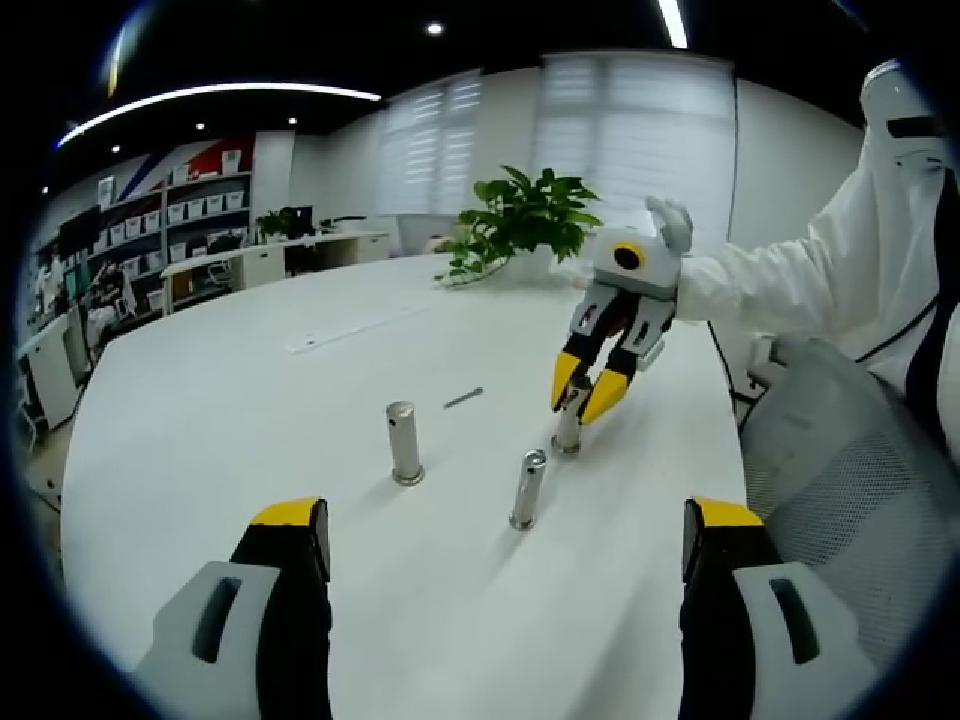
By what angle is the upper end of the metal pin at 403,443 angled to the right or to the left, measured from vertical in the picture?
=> left by 7 deg
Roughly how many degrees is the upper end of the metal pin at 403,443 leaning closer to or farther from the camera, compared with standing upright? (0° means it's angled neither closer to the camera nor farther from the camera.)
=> farther by 1 deg
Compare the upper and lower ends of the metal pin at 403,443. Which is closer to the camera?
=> upper
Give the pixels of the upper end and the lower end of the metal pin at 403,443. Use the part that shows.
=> 398,401 and 409,485
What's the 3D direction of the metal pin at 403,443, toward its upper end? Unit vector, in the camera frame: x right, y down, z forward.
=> x=0.06, y=-0.90, z=-0.43
